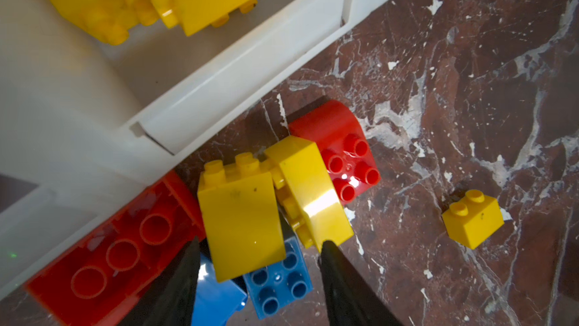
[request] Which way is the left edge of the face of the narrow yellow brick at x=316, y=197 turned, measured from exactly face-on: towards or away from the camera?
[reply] towards the camera
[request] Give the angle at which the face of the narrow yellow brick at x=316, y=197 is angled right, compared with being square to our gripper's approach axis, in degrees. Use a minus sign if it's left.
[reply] 12
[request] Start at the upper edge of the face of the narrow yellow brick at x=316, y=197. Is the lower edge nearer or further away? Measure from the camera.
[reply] further away
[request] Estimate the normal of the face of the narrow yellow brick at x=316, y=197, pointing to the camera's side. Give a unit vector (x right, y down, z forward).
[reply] x=0.33, y=0.21, z=-0.92
